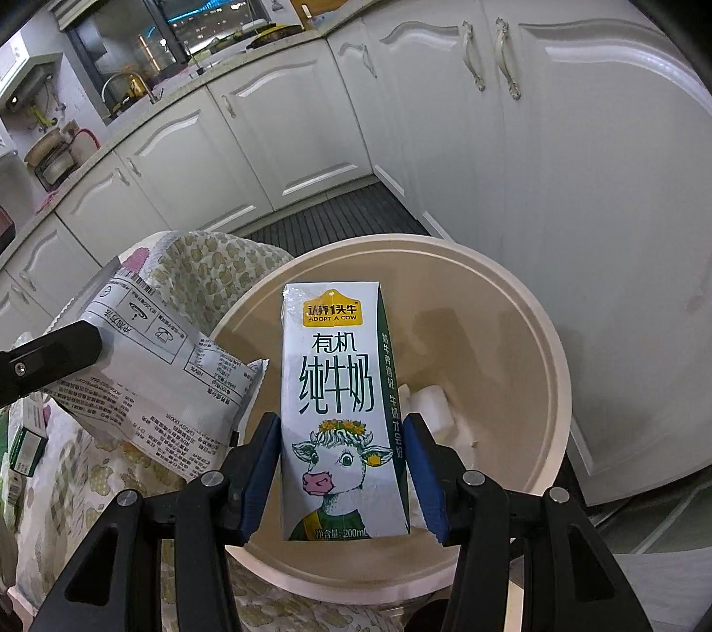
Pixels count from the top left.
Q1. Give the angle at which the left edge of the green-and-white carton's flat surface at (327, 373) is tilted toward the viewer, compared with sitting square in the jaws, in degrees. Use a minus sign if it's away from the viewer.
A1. 0

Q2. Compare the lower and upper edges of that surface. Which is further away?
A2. the upper edge

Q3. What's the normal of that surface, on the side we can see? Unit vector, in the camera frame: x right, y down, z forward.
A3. (0.06, -0.59, -0.81)

